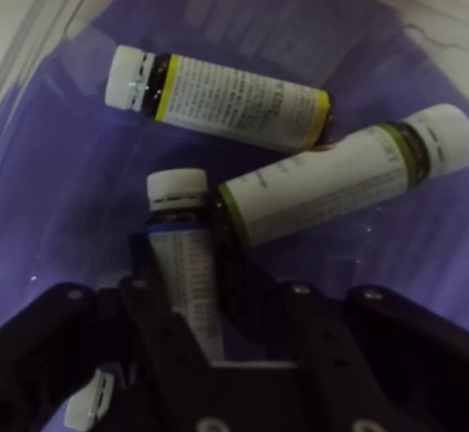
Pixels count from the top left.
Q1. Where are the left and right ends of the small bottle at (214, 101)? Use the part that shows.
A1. (109, 73) and (327, 130)

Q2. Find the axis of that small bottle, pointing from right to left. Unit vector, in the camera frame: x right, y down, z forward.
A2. x=-0.93, y=-0.25, z=-0.28

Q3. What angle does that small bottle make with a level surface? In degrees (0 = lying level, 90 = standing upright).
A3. 3 degrees

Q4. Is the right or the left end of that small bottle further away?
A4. The right end

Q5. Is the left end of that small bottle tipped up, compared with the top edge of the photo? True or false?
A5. True

